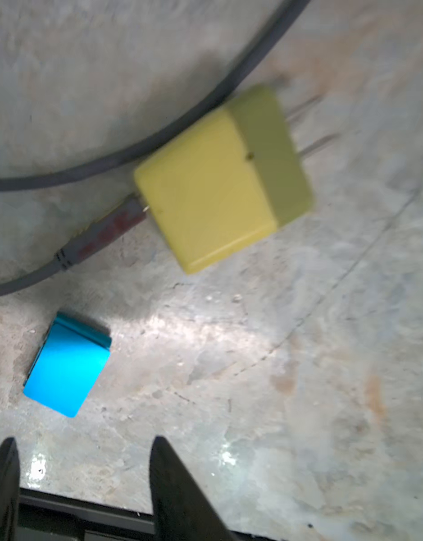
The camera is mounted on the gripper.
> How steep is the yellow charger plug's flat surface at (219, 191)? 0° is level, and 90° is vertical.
3°
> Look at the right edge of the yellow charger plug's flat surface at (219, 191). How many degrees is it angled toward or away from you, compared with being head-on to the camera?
away from me by 16°
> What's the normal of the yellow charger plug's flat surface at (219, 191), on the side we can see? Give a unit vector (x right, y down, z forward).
x=0.25, y=0.30, z=-0.92
